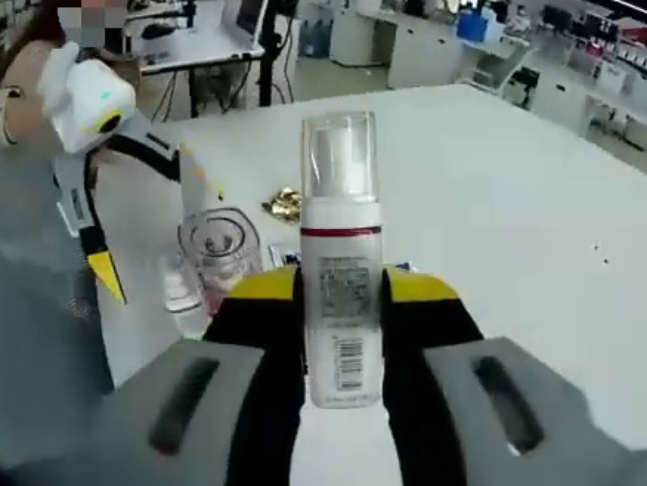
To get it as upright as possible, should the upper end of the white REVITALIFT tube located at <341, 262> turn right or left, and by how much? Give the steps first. Ends: upper <338, 113>; lower <345, 407>
Axis, lower to upper (right, down, forward): x=-0.03, y=-0.96, z=-0.27
Up: x=0.08, y=-0.68, z=-0.73
Result: turn it right by 13 degrees
